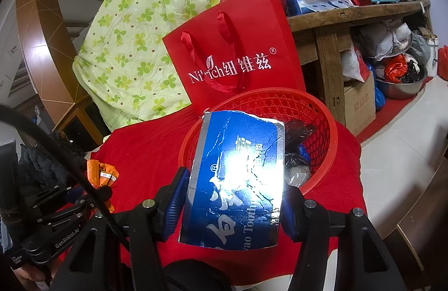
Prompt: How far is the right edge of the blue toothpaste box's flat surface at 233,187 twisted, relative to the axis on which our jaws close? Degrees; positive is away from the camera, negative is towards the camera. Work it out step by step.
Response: Normal (right, down, forward): x=-0.10, y=-0.35, z=-0.93
Line between the fingertips: x=1.00, y=0.00, z=-0.01
Result: -5

